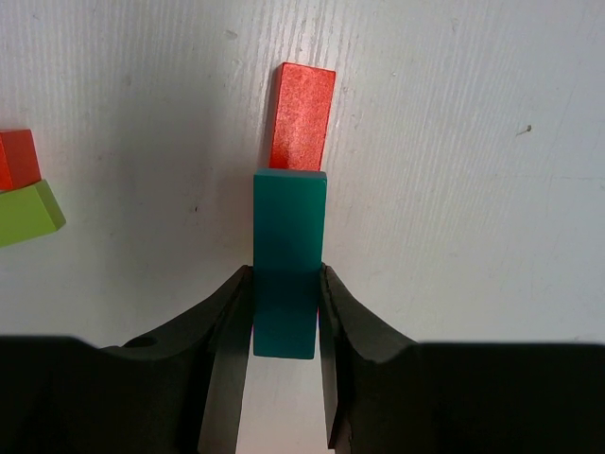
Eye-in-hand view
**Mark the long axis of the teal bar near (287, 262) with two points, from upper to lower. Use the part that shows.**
(287, 169) and (286, 358)

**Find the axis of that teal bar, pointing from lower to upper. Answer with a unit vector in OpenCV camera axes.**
x=0.02, y=-0.95, z=-0.31

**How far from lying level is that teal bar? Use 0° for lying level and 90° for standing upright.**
0 degrees.

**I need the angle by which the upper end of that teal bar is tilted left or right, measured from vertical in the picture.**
0 degrees.

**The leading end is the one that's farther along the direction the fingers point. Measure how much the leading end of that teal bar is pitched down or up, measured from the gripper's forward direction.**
Up by 58 degrees.

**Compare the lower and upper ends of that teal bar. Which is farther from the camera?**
The lower end.

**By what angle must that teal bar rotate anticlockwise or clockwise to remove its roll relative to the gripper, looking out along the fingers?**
Turn it anticlockwise by 1 degree.

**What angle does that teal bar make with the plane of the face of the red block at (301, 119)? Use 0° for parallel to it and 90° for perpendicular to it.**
0 degrees.

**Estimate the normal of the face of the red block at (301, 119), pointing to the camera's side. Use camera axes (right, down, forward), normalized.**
x=0.16, y=0.30, z=-0.94

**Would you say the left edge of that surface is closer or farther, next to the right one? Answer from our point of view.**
Closer.

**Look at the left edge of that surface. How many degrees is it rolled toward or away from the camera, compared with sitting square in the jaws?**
Toward the camera by 10 degrees.

